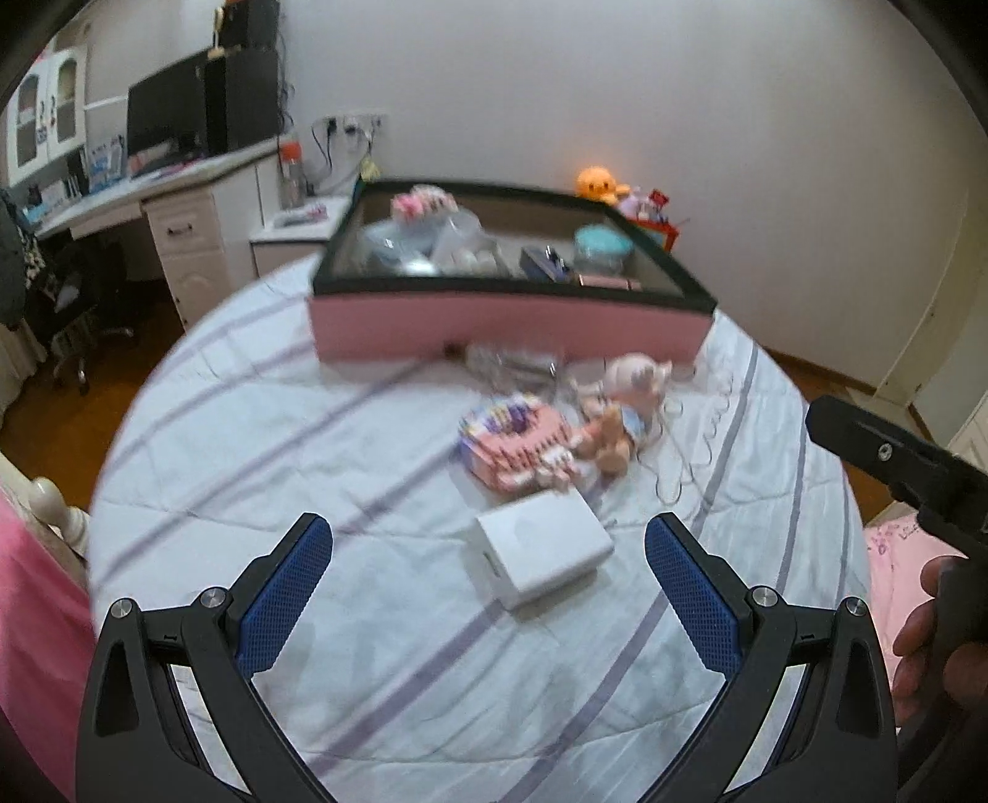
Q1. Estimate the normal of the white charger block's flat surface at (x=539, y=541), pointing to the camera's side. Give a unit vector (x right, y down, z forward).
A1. x=0.16, y=-0.71, z=-0.69

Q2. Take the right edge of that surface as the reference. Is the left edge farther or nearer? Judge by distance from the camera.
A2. Nearer.

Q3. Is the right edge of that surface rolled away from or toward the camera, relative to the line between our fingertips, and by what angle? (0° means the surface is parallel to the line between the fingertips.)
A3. 7 degrees away.

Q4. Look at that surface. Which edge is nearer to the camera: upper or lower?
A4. Lower.

